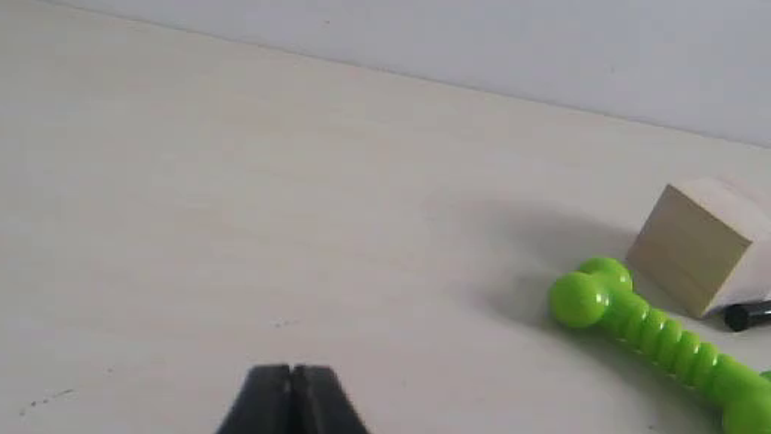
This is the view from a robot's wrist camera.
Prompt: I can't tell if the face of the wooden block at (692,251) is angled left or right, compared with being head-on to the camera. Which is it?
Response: left

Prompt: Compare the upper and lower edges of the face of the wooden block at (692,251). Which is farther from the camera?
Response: lower

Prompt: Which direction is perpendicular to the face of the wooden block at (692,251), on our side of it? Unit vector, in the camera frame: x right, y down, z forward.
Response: (-0.85, 0.11, -0.52)

